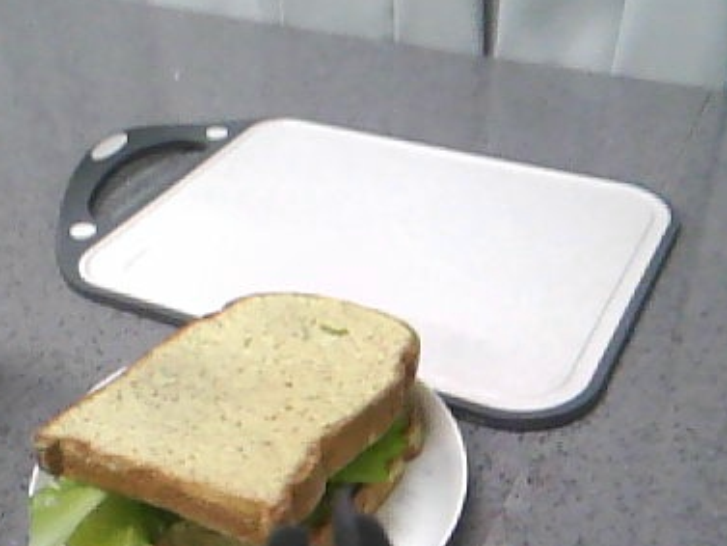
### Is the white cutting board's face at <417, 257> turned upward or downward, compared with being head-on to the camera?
upward

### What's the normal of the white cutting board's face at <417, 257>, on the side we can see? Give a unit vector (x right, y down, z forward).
(-0.02, -0.84, -0.55)

